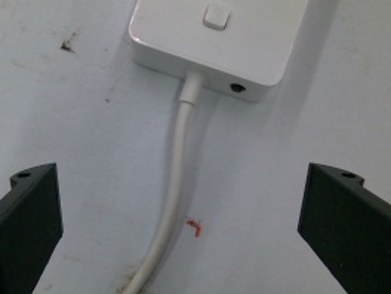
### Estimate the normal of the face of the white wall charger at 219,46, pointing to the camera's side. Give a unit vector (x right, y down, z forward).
[0.11, -0.14, -0.98]

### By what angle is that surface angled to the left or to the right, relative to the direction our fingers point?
1° to the left

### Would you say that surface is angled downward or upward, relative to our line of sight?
Upward

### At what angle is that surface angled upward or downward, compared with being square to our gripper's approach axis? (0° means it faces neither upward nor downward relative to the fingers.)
20° upward

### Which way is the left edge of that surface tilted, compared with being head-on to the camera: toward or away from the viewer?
Toward the viewer

